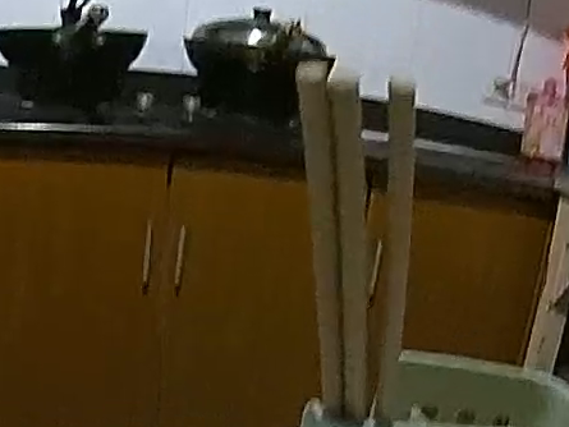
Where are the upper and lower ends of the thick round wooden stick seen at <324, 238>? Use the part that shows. <309, 61> and <332, 416>
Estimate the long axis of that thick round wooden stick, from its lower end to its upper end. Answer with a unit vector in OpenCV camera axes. [-0.08, -0.82, -0.57]
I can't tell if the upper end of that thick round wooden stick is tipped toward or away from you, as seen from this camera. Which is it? Toward
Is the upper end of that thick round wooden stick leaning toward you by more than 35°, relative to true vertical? Nope
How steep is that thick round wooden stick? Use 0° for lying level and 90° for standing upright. 61°
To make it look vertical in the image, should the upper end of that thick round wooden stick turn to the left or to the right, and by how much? Turn it right by 4°
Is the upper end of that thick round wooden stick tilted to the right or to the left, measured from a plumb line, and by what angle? Left by 11°
